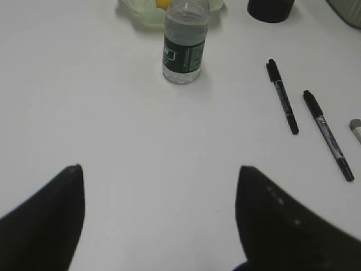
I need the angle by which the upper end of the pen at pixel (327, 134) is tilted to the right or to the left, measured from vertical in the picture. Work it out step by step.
Ends: upper (305, 90); lower (350, 181)
Result: 27 degrees to the left
